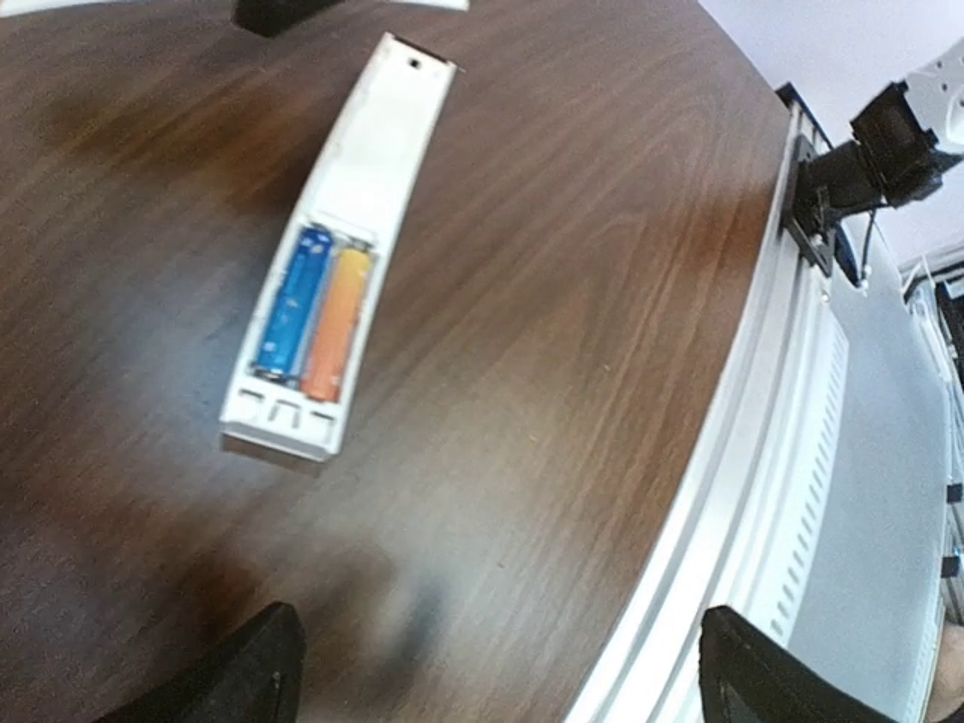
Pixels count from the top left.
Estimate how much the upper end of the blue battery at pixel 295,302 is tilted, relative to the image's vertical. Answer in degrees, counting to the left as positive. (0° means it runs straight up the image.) -20
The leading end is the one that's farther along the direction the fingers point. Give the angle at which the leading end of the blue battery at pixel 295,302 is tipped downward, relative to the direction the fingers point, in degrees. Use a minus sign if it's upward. -44
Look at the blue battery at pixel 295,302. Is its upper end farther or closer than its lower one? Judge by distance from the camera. farther
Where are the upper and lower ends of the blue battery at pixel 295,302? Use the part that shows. 323,228 and 269,378
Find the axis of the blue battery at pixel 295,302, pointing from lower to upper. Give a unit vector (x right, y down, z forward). (0.17, -0.91, 0.38)
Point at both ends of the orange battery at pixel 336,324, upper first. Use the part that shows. 356,250 and 318,400
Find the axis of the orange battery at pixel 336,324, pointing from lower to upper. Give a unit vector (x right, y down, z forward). (0.12, -0.92, 0.37)
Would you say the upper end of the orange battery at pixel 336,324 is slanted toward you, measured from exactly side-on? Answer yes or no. no
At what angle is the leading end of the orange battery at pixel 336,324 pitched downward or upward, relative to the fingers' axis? upward by 45°
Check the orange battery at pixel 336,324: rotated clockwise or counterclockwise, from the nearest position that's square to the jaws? clockwise
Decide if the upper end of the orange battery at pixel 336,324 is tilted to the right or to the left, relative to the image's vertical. to the right
